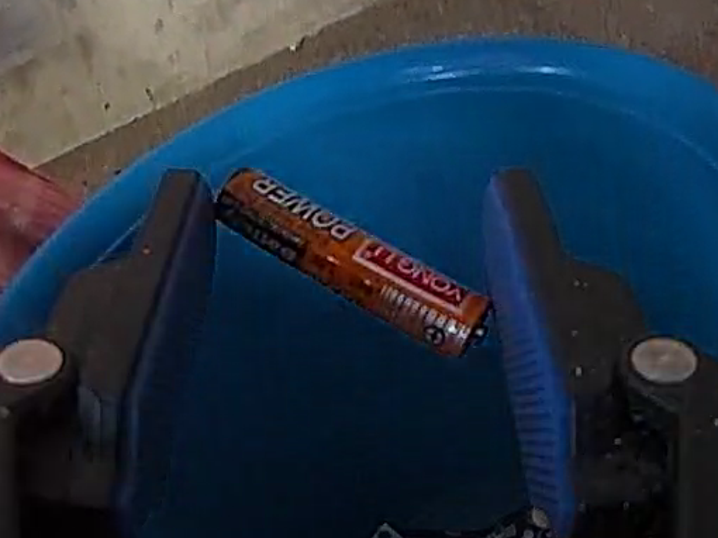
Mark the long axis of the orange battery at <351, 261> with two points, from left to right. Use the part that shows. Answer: <224, 182> and <480, 335>
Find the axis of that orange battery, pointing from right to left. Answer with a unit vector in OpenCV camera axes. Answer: [-0.82, -0.50, 0.27]
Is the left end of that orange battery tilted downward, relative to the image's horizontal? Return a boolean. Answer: false
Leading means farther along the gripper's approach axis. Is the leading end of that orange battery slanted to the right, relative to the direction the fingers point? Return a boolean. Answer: false
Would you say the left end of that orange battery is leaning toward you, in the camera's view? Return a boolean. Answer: false
